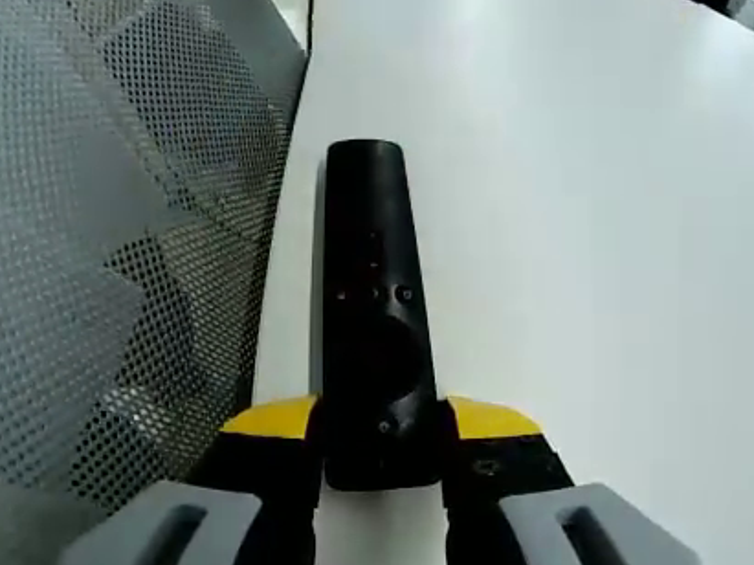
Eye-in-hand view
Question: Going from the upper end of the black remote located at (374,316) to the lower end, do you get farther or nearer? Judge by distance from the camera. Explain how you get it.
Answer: Ends: lower (382,490); upper (368,140)
Axis, upper to lower (right, down, forward): x=0.04, y=0.90, z=-0.44
Result: nearer

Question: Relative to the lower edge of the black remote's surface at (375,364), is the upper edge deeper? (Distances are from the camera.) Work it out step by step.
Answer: Normal (right, down, forward): x=0.00, y=-0.45, z=-0.90
Result: yes

